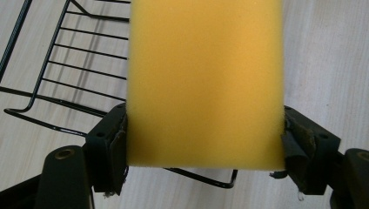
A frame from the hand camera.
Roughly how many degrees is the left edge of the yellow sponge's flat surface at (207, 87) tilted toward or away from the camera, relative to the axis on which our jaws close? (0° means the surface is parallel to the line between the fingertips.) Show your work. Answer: Normal (right, down, forward): x=-0.04, y=-0.05, z=-1.00
Line between the fingertips: x=1.00, y=0.00, z=0.00
Result: 2° away from the camera
